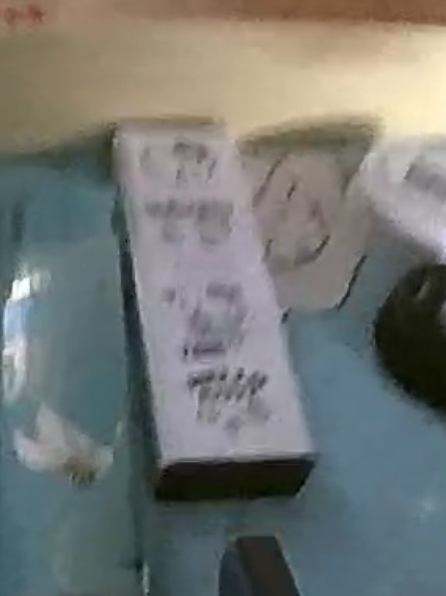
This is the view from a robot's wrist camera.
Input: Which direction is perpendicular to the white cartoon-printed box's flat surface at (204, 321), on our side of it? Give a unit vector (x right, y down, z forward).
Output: [0.20, -0.62, -0.76]
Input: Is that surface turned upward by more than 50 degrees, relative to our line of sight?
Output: no
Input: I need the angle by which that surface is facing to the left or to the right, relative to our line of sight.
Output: 14 degrees right
